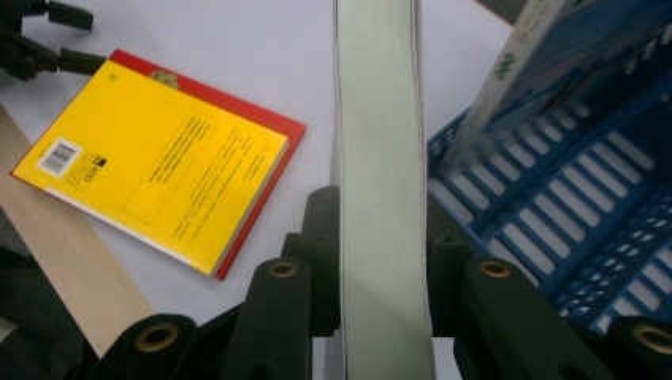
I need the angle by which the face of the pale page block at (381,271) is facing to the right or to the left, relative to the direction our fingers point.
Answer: 0 deg
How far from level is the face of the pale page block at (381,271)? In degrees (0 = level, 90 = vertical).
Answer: 7 deg
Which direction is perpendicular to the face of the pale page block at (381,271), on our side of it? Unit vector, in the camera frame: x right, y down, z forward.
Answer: [0.00, -0.21, -0.98]
